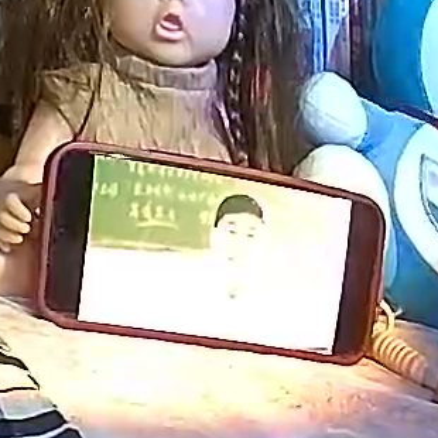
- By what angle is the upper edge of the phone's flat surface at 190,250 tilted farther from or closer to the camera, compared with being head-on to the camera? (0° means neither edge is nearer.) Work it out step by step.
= Normal (right, down, forward): (0.38, 0.02, -0.92)
Result: 3 degrees closer
